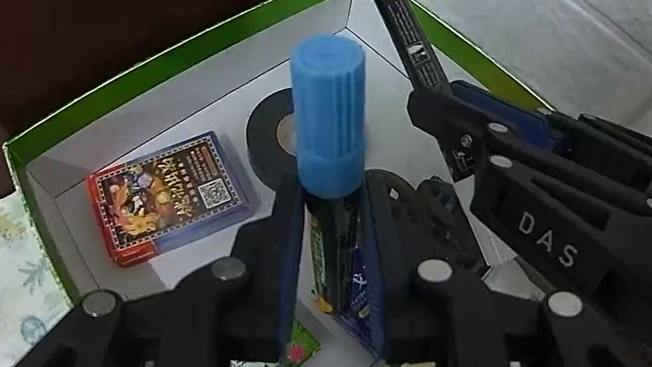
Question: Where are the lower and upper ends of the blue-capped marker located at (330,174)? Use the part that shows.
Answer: (335,312) and (326,35)

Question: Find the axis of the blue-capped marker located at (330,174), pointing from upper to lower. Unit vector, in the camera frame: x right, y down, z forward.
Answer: [0.03, 0.71, 0.71]

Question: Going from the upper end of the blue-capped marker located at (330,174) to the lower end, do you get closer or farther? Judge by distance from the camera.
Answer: farther

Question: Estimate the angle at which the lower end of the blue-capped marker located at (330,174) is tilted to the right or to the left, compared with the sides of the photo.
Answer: to the right by 2°

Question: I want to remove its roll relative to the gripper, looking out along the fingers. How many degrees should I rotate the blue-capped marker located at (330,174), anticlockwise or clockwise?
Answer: turn it clockwise by 2°

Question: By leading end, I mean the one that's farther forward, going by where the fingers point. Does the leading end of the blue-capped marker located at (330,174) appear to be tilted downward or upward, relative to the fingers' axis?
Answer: downward

